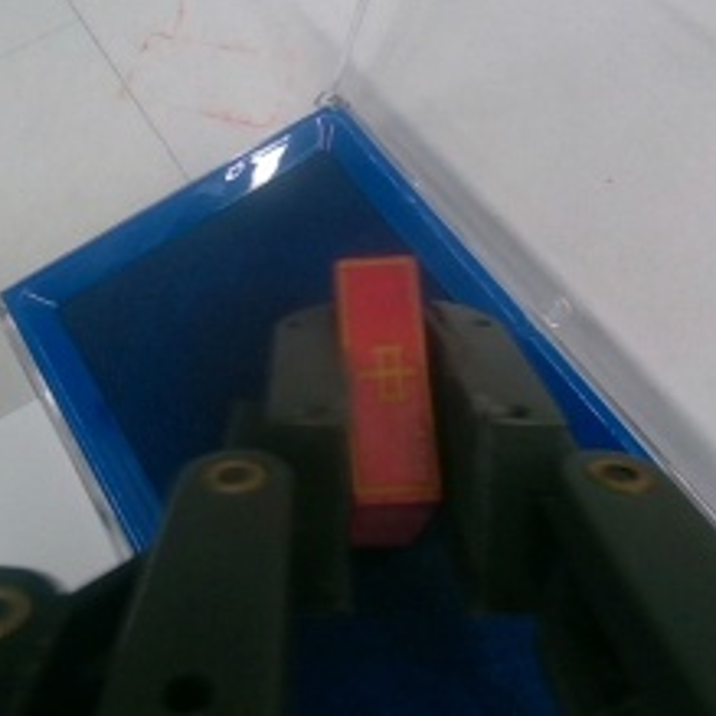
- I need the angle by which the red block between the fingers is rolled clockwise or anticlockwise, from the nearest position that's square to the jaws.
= Anticlockwise by 6°.
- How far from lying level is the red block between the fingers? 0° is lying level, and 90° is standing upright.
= 0°.
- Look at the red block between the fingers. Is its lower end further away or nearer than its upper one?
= Nearer.
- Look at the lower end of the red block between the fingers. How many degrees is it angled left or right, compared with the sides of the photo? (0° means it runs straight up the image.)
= Right by 7°.
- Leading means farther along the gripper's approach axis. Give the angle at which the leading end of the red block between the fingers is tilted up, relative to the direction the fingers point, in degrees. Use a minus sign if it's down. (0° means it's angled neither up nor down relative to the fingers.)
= 48
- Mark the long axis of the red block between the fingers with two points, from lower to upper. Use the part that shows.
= <410, 543> and <374, 257>
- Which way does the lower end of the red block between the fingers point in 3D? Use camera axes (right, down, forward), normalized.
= [0.10, 0.93, -0.35]
